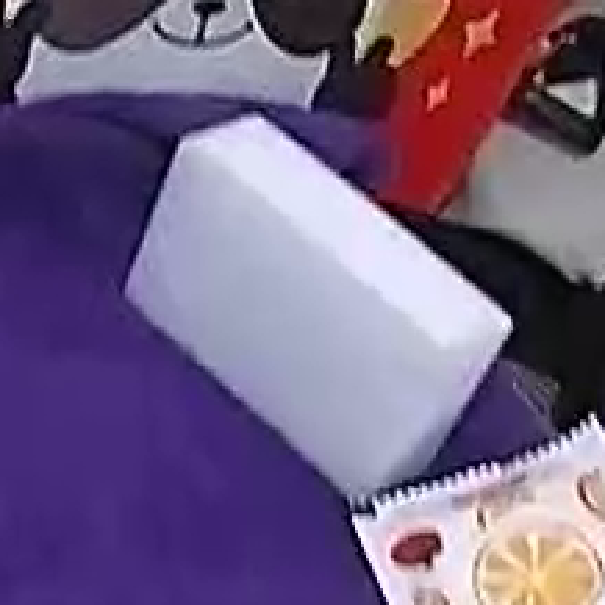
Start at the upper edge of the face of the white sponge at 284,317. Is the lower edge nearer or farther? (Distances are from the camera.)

farther

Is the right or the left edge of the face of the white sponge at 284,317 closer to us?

the right edge

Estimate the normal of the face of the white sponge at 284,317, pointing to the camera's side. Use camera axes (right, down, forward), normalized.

x=-0.56, y=0.26, z=-0.79

